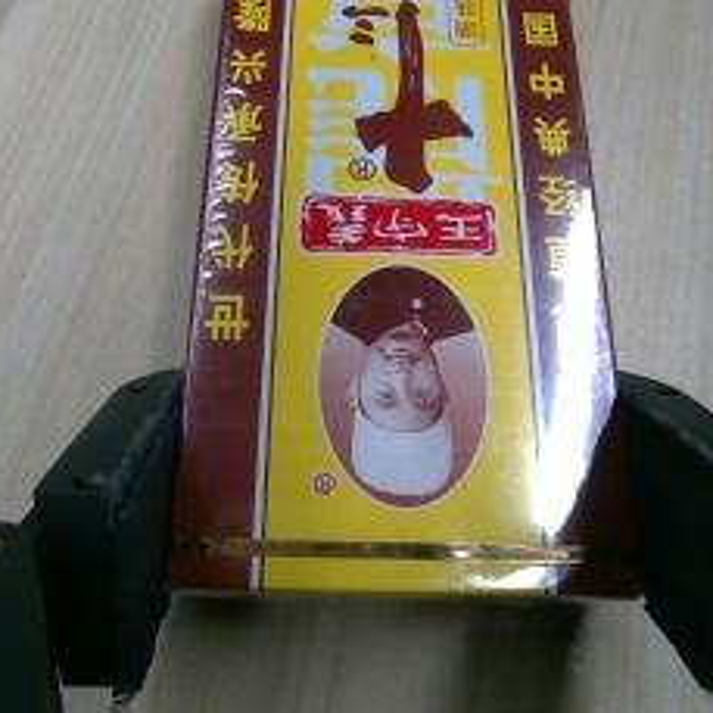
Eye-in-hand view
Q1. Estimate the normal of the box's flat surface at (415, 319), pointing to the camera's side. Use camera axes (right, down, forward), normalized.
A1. x=0.07, y=-0.34, z=-0.94

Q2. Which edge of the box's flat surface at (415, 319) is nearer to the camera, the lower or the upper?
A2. lower

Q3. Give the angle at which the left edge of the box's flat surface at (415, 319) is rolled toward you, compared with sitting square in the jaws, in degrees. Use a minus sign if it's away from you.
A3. 2

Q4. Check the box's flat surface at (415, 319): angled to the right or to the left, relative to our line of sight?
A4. right

